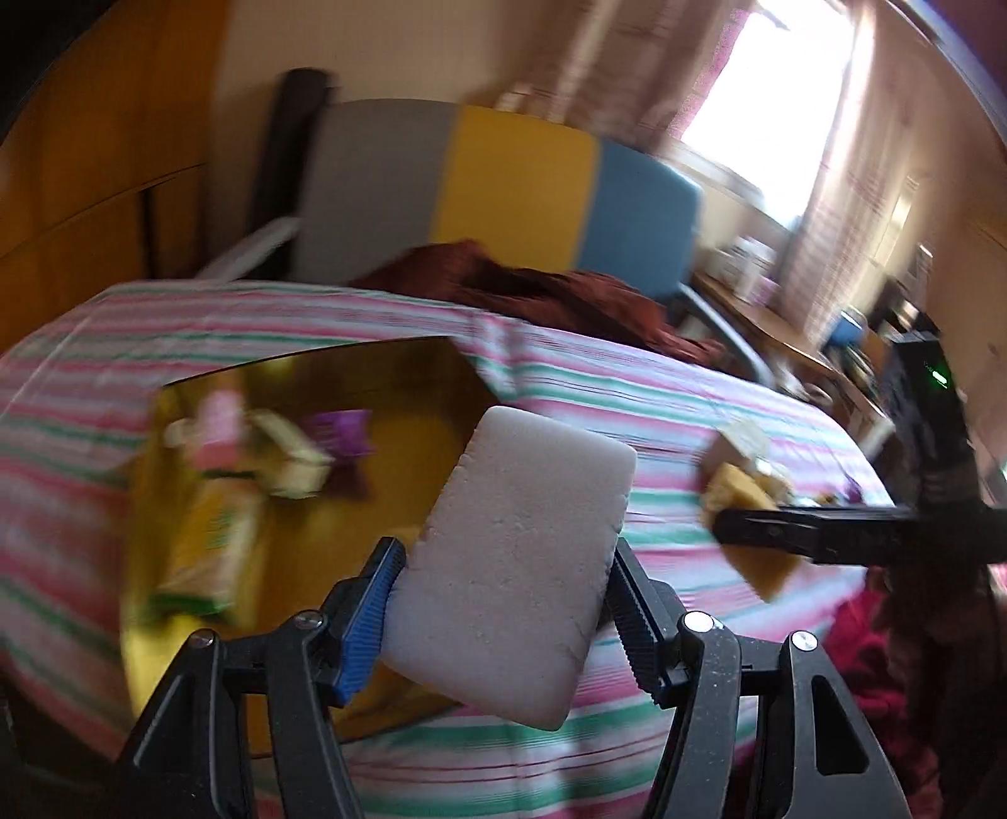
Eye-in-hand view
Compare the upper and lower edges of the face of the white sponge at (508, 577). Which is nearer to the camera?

Lower.

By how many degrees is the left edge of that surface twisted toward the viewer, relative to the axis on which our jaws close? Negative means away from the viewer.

0

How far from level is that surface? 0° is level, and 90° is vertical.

19°.

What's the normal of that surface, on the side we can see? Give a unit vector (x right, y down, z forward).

(0.01, -0.61, -0.79)

